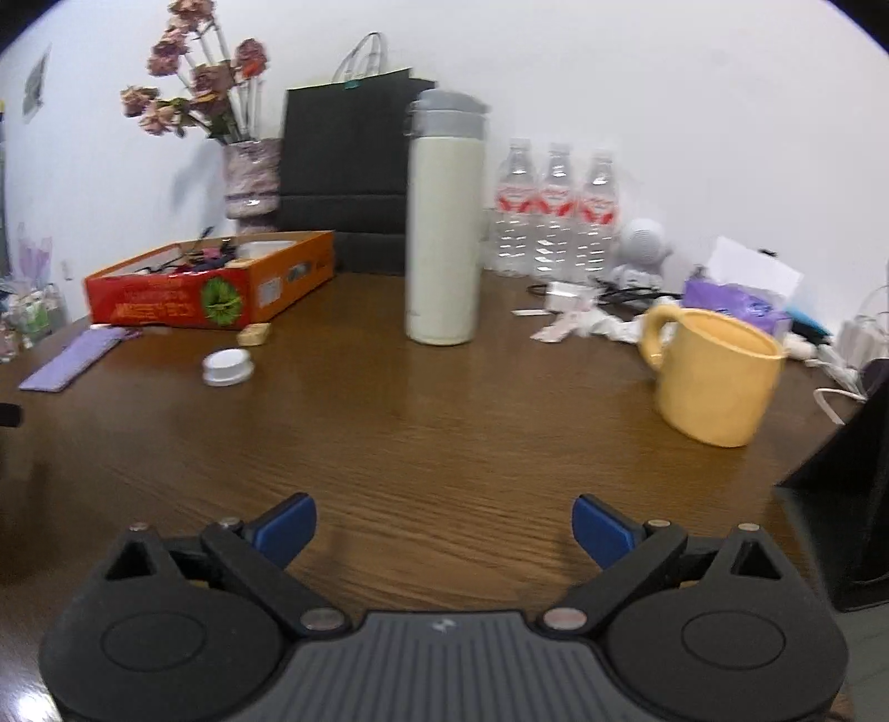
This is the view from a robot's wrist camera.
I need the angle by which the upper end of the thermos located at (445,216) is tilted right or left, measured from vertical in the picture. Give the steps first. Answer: Ends: upper (449,89); lower (441,346)
Result: right by 2°
